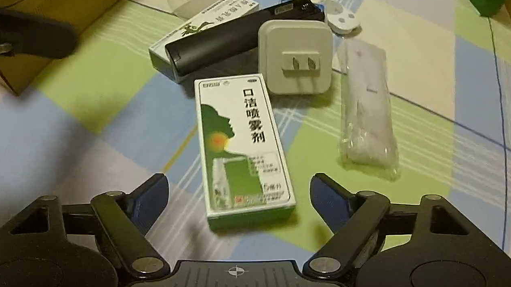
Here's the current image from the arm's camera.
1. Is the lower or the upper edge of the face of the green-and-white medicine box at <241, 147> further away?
The upper edge.
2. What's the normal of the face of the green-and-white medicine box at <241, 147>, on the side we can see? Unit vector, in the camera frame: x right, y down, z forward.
[0.04, -0.53, -0.85]
